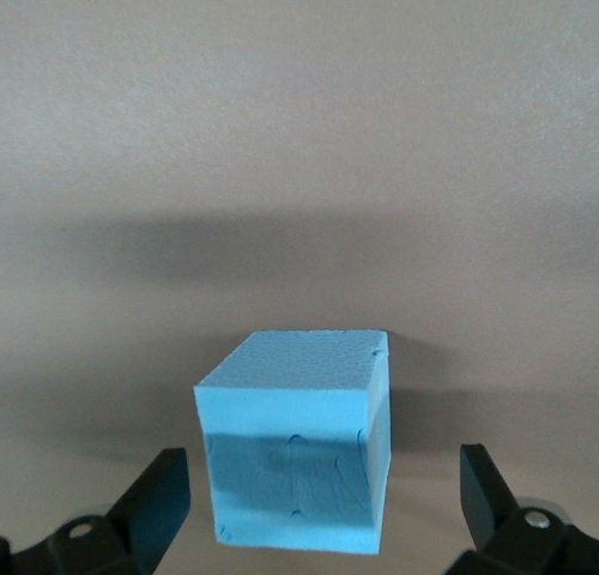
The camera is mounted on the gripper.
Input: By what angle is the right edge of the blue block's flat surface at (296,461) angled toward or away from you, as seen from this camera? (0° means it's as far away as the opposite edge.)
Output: 17 deg toward.
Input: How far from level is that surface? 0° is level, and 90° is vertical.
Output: 1 deg.
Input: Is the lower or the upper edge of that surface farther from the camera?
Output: Lower.
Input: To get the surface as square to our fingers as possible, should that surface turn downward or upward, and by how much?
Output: Turn it 5 deg up.
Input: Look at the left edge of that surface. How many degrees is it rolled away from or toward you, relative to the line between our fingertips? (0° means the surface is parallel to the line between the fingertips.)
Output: 9 deg away.
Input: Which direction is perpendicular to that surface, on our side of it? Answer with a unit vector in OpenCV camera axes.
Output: [-0.26, 0.20, -0.94]
